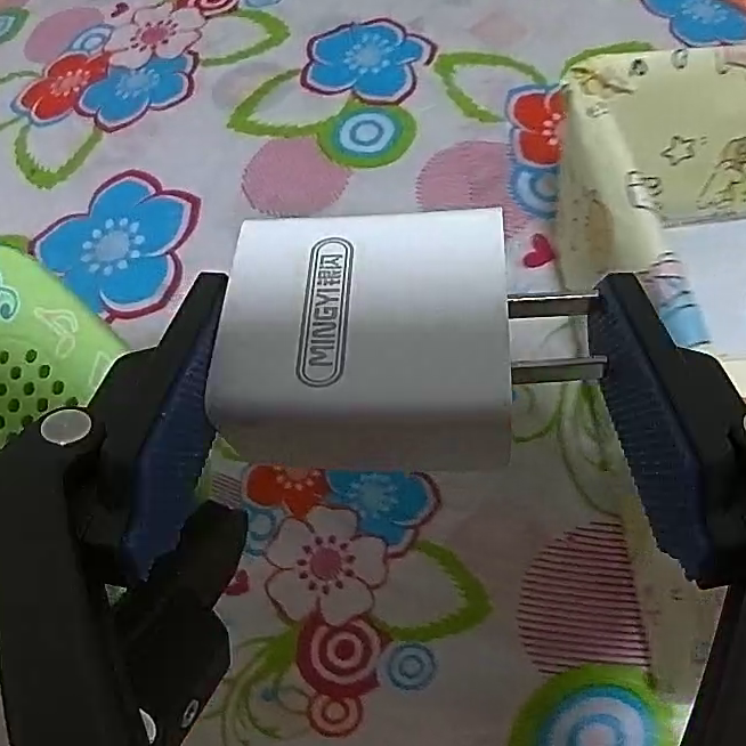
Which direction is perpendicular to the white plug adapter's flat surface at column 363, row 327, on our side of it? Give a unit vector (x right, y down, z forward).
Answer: x=-0.18, y=-0.33, z=-0.93
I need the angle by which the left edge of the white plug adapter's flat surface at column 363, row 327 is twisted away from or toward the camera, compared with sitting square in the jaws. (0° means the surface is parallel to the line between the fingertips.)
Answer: 7° away
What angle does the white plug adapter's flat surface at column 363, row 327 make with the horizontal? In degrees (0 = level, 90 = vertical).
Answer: 10°
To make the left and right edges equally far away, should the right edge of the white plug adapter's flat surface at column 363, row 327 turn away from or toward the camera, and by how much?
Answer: turn it 12° away from the camera
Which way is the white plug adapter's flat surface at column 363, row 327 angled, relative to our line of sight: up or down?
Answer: up
